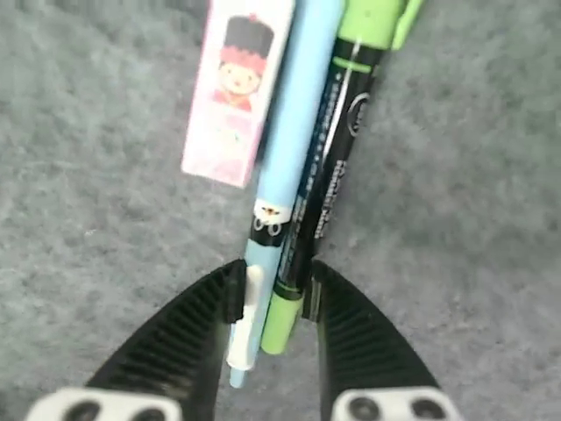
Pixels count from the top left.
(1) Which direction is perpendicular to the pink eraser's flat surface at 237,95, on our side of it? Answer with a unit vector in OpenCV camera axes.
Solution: x=-0.02, y=0.47, z=-0.88
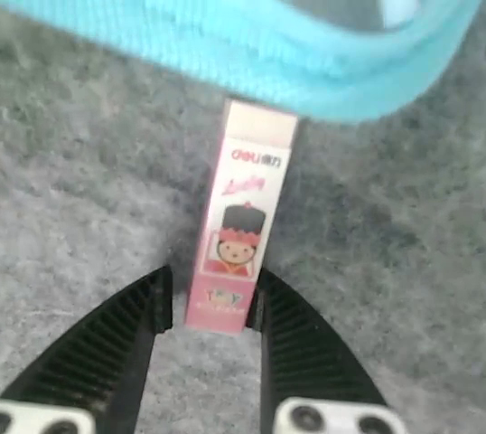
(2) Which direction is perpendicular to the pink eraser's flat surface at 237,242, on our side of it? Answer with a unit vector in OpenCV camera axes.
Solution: x=0.12, y=0.37, z=-0.92
